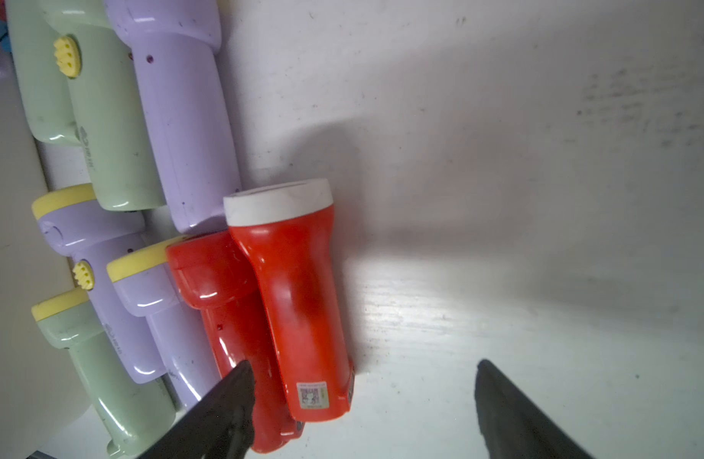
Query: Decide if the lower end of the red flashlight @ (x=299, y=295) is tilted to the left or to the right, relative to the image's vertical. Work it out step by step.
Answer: Ends: lower (x=326, y=422); upper (x=276, y=185)
Result: to the right
